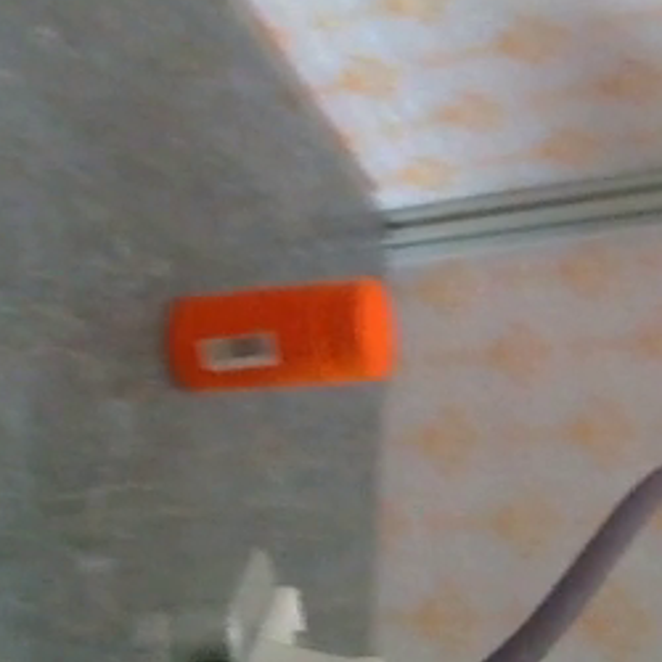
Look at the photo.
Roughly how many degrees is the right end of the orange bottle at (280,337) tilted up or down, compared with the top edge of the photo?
5 deg up
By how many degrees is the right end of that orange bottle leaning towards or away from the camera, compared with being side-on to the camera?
24 deg towards the camera
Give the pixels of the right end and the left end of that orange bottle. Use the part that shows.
(394,326) and (167,347)
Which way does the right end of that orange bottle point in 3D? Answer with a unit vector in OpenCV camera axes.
x=0.93, y=-0.09, z=-0.36
